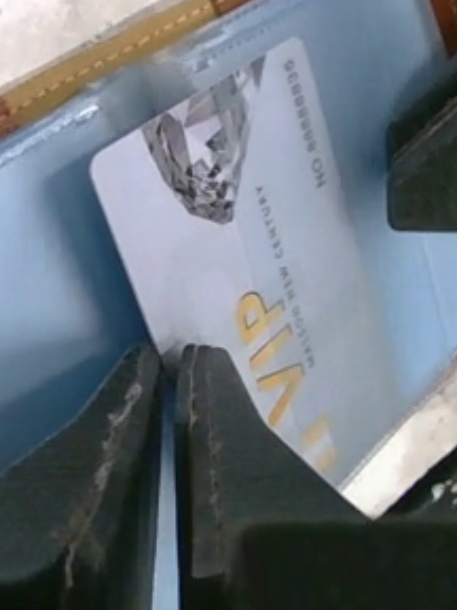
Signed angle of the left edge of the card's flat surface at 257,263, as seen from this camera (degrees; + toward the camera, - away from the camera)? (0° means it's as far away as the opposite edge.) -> 42
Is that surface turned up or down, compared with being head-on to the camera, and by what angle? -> down by 6 degrees
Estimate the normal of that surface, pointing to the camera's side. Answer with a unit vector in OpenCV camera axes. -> (0.64, 0.12, -0.76)
